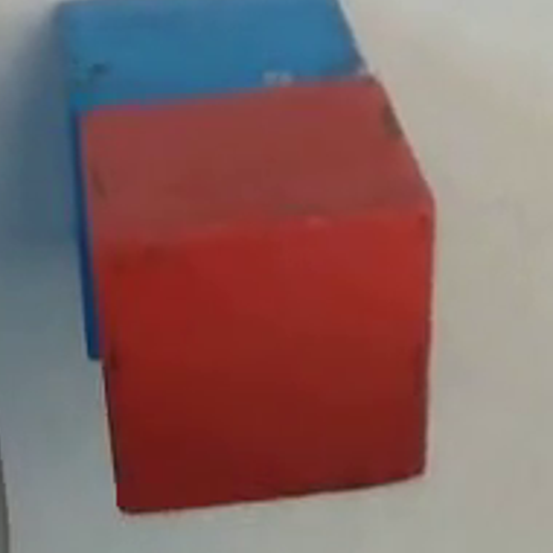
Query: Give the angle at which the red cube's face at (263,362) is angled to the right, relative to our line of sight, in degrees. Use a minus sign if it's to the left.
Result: 10
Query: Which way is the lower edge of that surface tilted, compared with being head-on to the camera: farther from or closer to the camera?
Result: Farther
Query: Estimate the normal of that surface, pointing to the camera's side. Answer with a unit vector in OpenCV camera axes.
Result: (0.16, 0.46, -0.87)
